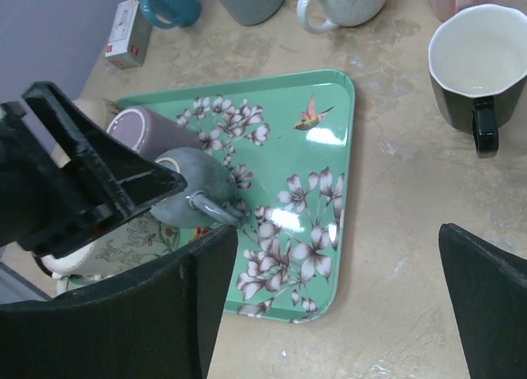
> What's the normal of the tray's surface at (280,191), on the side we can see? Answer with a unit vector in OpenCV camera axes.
x=-0.53, y=-0.26, z=-0.81
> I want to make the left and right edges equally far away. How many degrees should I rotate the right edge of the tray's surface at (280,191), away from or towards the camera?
turn it 30 degrees away from the camera
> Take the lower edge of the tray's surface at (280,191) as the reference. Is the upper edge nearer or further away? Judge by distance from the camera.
further away
